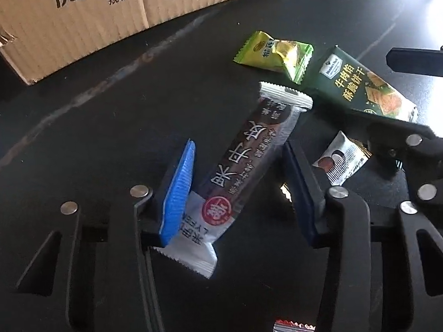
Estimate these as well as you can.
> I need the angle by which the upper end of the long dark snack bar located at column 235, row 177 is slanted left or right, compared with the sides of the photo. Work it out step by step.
Ends: upper column 291, row 86; lower column 174, row 262
Result: 34° right
